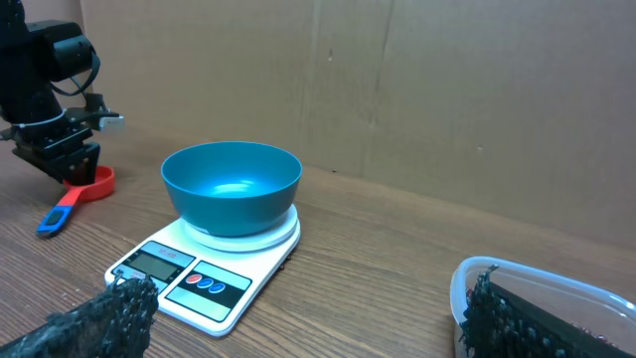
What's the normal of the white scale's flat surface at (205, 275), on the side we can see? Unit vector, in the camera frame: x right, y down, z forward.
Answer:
(0.07, -0.86, -0.51)
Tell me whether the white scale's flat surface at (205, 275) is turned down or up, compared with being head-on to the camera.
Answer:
Up.
